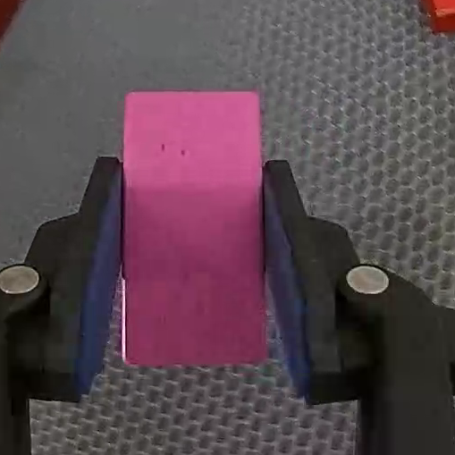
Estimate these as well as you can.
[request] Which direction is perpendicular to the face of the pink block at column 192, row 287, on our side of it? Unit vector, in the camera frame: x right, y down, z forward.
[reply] (0.03, 0.08, -1.00)
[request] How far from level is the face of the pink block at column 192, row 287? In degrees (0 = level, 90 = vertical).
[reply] 22 degrees
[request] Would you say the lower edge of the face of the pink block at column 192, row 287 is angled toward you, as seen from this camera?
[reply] No
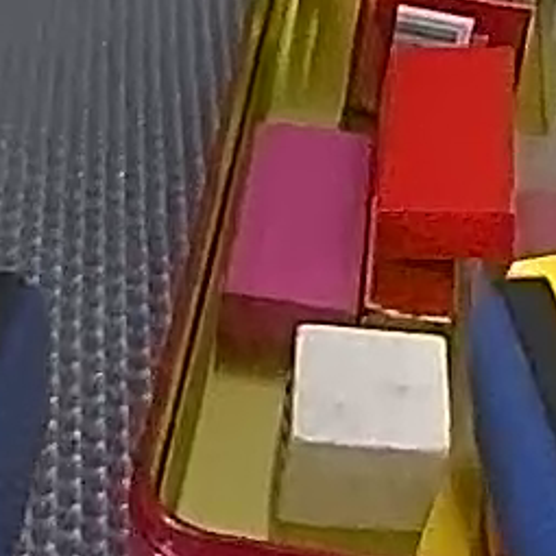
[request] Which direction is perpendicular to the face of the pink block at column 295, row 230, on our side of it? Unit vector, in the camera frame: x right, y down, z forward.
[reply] (0.08, -0.65, -0.75)
